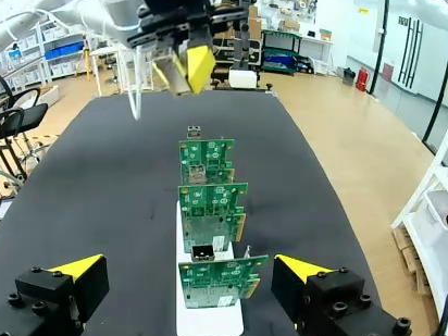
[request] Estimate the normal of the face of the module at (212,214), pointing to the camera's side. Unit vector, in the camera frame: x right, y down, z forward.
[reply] [0.06, 0.58, -0.81]
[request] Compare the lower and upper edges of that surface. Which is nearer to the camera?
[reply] the upper edge
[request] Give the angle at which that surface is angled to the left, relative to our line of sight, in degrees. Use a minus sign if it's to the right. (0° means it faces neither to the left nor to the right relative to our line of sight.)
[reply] -1
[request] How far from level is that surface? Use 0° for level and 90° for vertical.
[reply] 86 degrees
